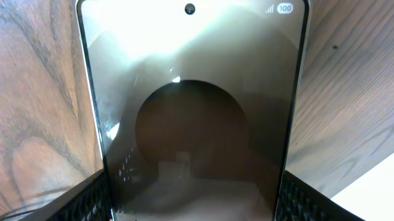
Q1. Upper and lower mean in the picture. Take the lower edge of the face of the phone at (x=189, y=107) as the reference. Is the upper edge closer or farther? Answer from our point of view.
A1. closer

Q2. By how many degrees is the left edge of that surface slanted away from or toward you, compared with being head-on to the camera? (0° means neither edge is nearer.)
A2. away by 3°

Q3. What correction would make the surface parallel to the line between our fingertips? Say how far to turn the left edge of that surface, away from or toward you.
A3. 0°

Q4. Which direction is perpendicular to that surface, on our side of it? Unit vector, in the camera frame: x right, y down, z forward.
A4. [-0.01, 0.27, -0.96]

